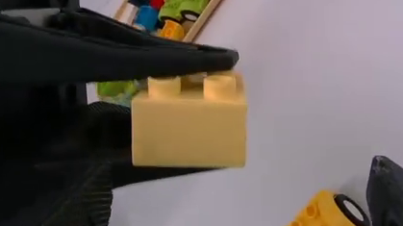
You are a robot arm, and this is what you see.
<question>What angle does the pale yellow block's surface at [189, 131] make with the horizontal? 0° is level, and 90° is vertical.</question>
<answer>57°</answer>
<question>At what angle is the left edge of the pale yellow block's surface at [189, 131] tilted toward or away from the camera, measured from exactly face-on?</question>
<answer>away by 6°</answer>
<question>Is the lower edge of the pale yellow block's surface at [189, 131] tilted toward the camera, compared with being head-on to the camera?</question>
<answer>no</answer>
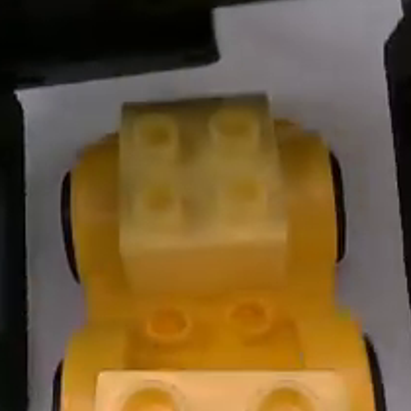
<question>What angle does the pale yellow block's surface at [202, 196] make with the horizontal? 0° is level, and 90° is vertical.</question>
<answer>6°</answer>
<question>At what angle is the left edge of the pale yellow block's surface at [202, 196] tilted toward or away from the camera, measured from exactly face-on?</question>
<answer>away by 5°</answer>
